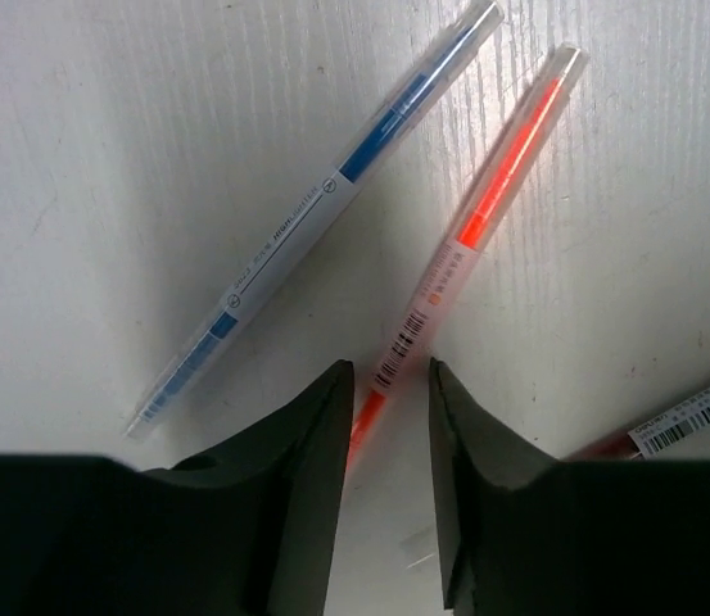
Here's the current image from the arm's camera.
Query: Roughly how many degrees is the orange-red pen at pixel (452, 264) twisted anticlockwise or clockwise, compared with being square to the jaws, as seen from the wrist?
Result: 32 degrees clockwise
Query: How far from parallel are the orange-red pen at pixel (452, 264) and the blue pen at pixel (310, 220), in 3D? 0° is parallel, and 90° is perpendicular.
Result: 14 degrees
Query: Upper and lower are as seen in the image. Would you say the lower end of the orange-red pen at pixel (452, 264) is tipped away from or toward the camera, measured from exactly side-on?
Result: away from the camera
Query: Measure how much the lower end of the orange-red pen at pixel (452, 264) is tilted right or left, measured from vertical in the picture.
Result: 30 degrees left
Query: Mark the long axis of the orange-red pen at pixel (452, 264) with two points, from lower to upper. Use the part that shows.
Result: (340, 458) and (577, 47)
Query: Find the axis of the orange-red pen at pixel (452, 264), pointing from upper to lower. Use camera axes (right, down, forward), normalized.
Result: (-0.44, 0.84, 0.32)
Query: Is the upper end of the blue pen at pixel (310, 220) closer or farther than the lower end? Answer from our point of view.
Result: closer
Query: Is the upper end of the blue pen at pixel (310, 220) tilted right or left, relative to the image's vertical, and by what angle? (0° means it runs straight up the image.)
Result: 40 degrees right
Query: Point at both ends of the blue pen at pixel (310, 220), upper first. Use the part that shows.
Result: (495, 2) and (131, 437)
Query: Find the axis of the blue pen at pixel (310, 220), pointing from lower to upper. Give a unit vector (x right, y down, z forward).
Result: (0.64, -0.71, -0.29)
